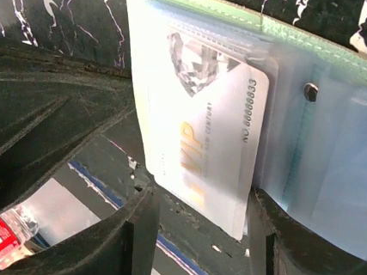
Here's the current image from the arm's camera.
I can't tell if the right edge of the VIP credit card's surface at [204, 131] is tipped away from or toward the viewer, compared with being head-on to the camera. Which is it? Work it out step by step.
Normal (right, down, forward): (-0.67, 0.49, -0.55)
Result: toward the viewer
